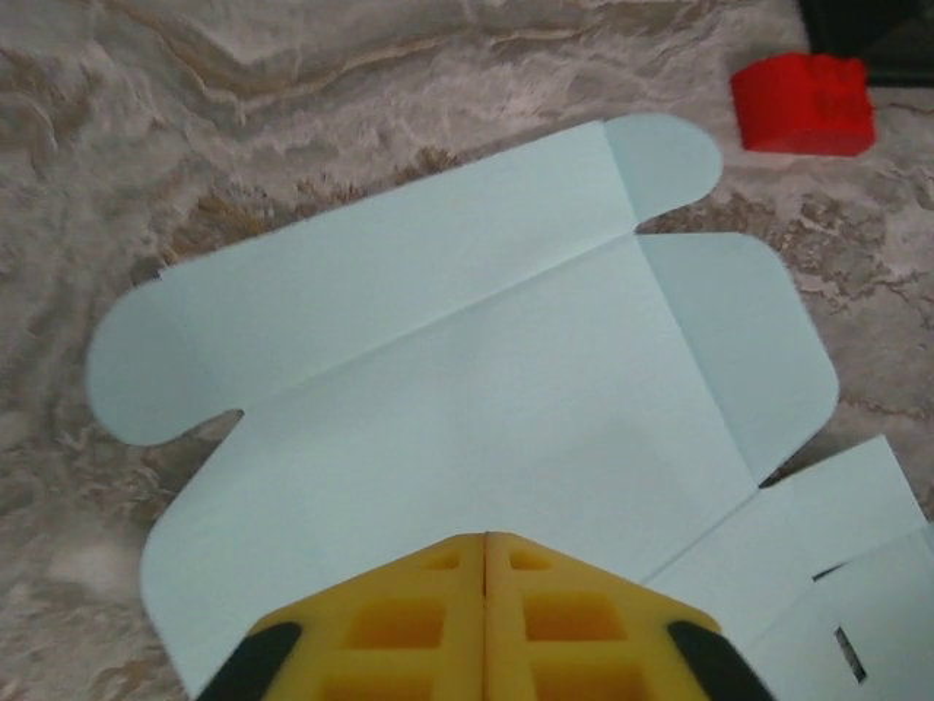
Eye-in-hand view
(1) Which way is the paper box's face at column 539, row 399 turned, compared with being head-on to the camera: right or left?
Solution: right
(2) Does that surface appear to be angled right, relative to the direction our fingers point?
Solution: yes
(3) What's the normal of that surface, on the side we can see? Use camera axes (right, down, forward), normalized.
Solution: x=0.32, y=-0.16, z=-0.93
